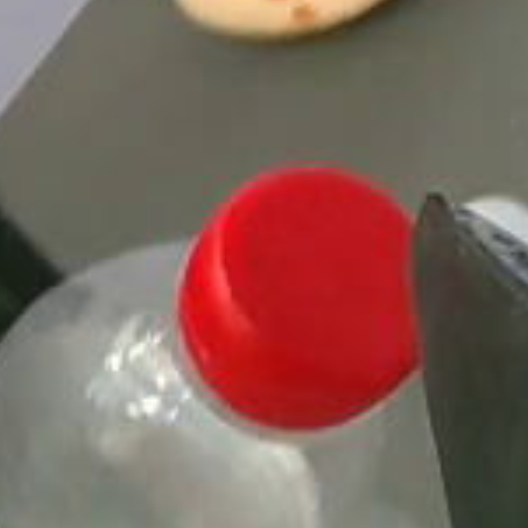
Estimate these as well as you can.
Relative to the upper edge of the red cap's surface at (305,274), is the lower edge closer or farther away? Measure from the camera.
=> closer
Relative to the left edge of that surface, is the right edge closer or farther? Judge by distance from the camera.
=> farther
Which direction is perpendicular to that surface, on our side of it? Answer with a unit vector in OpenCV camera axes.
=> (0.26, -0.38, -0.89)
